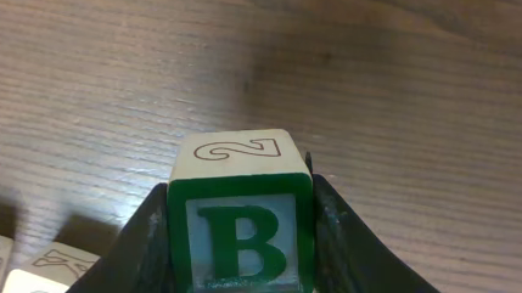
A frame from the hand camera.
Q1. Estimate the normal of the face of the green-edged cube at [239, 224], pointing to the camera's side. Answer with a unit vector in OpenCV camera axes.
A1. [0.12, 0.21, -0.97]

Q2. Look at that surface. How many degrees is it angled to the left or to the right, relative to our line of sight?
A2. 4 degrees to the right

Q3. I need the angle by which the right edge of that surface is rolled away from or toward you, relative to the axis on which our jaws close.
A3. 3 degrees away from me

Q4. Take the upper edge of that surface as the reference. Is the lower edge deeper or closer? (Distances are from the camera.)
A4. Deeper

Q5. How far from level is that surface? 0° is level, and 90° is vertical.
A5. 8 degrees

